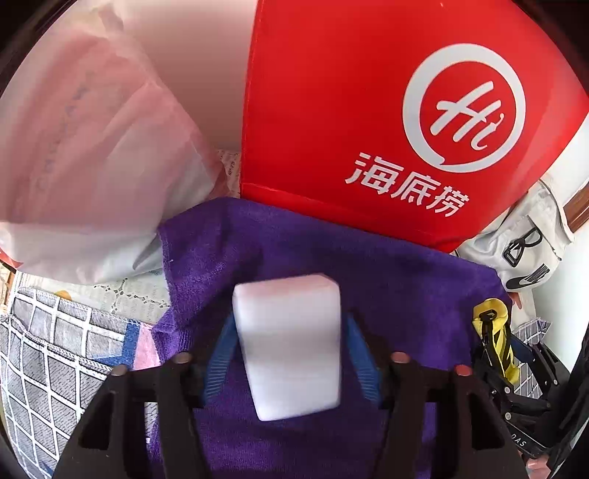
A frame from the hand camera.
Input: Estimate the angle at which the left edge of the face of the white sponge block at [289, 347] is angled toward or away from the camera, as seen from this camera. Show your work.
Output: Normal (right, down, forward): [0.17, -0.05, -0.98]
Result: Toward the camera by 9 degrees
